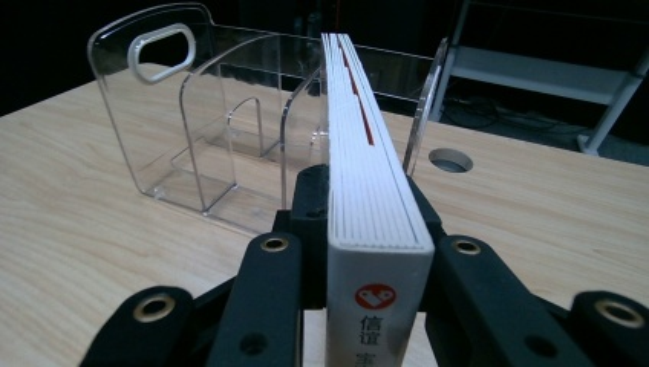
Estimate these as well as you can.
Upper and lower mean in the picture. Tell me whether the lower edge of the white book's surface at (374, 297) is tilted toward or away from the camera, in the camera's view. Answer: away from the camera
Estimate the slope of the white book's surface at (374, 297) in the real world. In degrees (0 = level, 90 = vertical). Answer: 82°
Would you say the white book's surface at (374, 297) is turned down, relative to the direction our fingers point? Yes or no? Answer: yes
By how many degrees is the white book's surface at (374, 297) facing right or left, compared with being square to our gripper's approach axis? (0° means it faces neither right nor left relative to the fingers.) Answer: 1° left
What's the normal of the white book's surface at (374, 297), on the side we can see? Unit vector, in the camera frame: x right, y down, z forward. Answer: (0.00, 0.52, -0.85)
